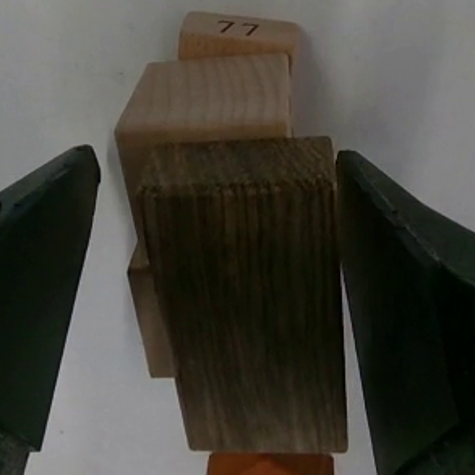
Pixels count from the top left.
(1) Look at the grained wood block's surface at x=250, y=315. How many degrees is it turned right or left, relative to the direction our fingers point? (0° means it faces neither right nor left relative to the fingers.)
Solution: 2 degrees left
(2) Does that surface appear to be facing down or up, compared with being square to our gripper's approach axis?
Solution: up
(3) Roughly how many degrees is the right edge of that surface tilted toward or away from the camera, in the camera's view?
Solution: 2 degrees toward the camera
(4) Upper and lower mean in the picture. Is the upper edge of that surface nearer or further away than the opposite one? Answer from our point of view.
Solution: nearer
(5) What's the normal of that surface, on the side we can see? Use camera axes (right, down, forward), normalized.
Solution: (-0.04, 0.58, -0.81)
